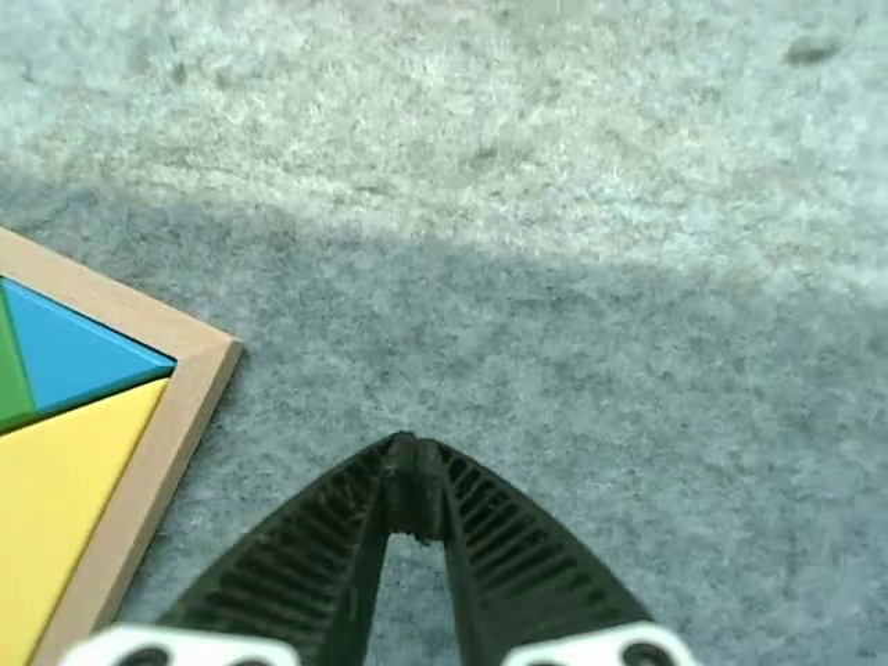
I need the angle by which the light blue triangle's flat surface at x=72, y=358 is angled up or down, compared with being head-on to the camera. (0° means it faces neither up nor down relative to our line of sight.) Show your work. Normal (right, down, forward): x=-0.07, y=-0.09, z=-0.99
Result: up by 4°
